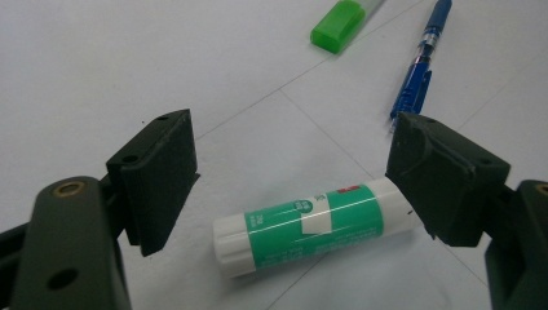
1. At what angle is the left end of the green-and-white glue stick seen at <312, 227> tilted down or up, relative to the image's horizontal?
15 deg down
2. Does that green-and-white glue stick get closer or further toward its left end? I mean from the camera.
Closer
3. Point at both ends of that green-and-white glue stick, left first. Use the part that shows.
<215, 253> and <412, 200>
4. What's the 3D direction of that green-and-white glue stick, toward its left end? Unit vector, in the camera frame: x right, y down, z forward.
(-0.97, 0.22, -0.13)
